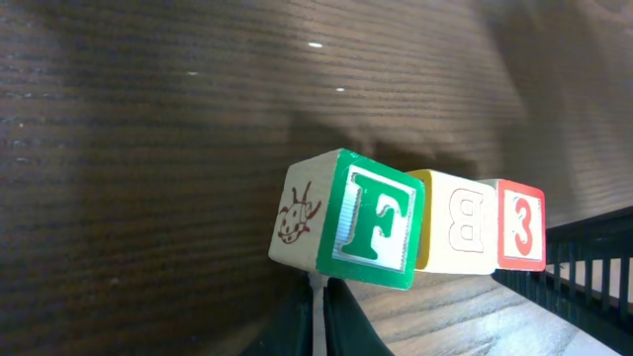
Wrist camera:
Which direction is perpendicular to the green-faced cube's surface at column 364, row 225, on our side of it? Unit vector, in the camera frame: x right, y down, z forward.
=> [0.39, -0.11, -0.91]
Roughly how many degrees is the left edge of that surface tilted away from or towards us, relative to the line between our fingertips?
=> Towards us by 23°.
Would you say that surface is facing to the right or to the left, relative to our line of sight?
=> To the right.
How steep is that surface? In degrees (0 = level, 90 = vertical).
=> 5°.
